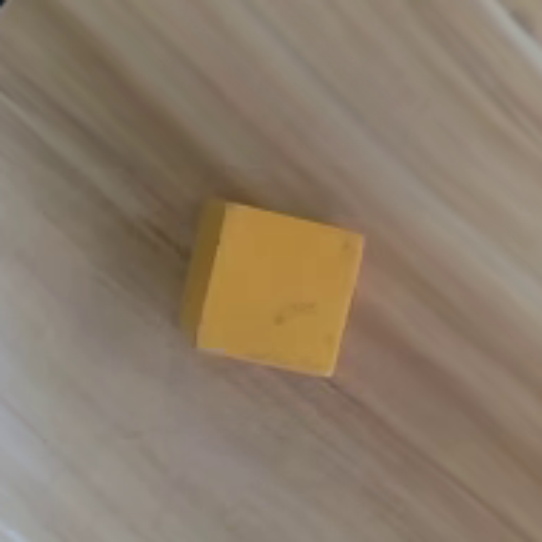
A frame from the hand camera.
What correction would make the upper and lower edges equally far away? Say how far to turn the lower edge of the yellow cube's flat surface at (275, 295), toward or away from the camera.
Turn it 6 deg toward the camera.
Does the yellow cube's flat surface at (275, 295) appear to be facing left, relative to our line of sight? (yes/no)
No.
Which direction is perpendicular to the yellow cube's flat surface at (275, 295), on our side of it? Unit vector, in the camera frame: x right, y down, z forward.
x=0.22, y=0.08, z=-0.97
